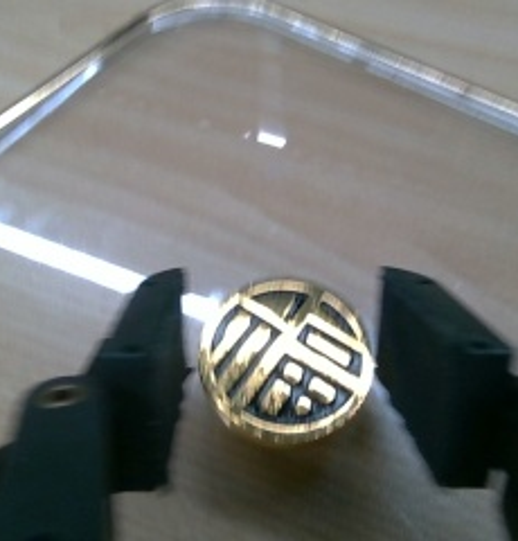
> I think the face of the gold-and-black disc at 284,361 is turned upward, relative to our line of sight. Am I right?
Yes.
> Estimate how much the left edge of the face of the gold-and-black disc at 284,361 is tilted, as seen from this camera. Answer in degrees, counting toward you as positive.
4
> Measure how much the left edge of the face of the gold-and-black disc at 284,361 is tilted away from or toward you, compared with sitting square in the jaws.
Away by 2 degrees.
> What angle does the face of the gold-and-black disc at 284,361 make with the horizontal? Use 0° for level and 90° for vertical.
3 degrees.
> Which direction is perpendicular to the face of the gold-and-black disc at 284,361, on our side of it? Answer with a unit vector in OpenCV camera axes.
[0.01, -0.49, -0.87]
